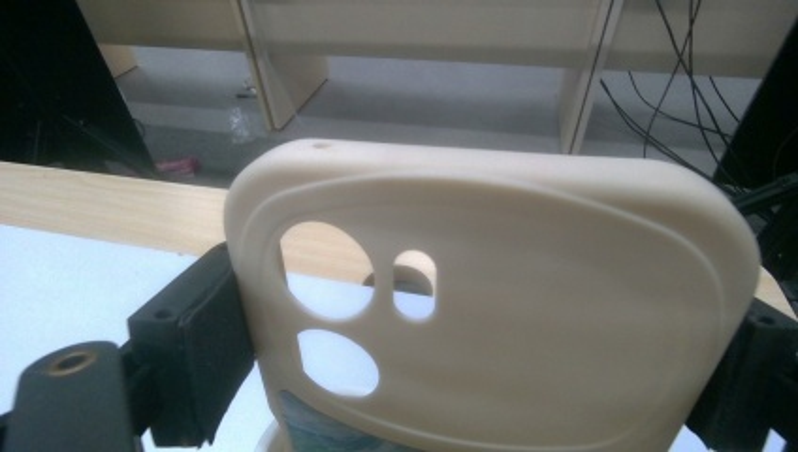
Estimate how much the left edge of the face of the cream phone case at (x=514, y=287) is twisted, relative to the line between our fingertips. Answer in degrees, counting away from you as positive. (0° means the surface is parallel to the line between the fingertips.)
13
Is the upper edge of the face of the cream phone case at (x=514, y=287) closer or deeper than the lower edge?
Closer
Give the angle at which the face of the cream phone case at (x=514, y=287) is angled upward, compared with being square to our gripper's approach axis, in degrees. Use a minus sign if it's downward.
-6
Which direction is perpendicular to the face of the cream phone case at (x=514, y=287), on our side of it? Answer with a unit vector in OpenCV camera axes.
[-0.23, 0.39, -0.89]
